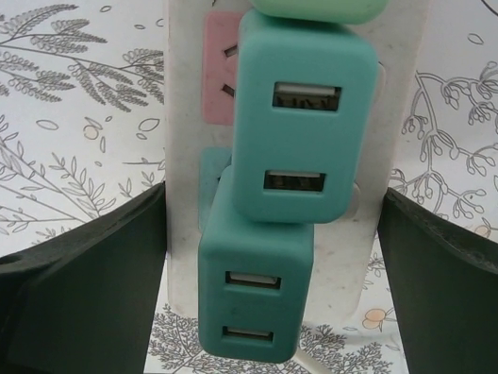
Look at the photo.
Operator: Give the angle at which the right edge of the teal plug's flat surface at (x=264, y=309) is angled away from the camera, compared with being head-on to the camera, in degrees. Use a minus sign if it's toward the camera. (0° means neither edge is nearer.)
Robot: -3
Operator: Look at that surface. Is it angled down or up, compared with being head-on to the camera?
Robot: down
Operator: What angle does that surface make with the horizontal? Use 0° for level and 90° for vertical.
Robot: 3 degrees
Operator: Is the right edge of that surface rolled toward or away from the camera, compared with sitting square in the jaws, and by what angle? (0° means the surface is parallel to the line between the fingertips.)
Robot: 0 degrees
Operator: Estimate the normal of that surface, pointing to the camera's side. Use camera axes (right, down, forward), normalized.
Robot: [-0.08, 0.49, -0.87]
